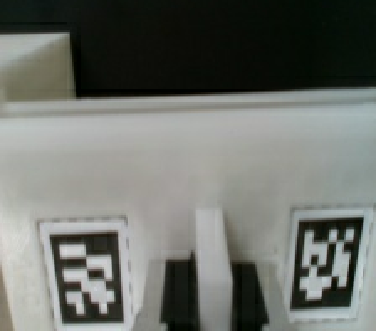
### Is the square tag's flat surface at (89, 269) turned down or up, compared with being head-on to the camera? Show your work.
Normal (right, down, forward): [0.00, 0.42, -0.91]
Result: Down

